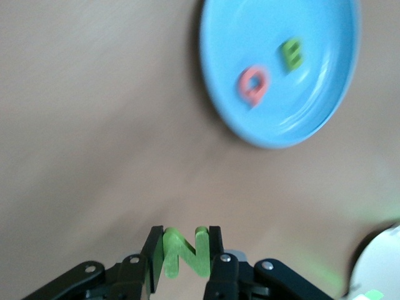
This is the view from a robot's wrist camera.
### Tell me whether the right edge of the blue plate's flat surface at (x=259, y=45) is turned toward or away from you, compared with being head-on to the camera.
Away.

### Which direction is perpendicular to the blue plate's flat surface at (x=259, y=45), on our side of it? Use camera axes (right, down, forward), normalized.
(0.43, 0.20, -0.88)

